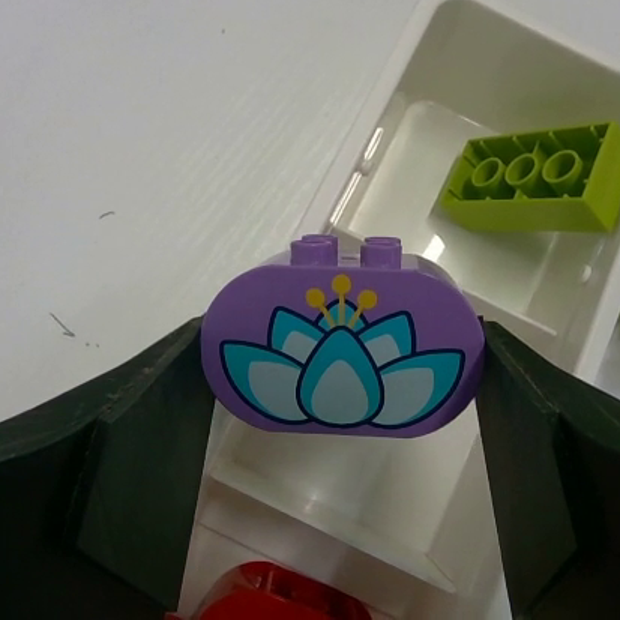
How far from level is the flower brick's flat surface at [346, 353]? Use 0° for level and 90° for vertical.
25°
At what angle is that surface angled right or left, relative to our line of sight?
4° left
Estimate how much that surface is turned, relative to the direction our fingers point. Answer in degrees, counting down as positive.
-40
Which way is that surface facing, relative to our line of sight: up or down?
down
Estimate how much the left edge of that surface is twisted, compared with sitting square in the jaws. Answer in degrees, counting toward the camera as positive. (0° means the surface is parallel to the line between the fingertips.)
-2
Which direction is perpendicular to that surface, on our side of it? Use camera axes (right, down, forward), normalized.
[-0.13, 0.25, -0.96]
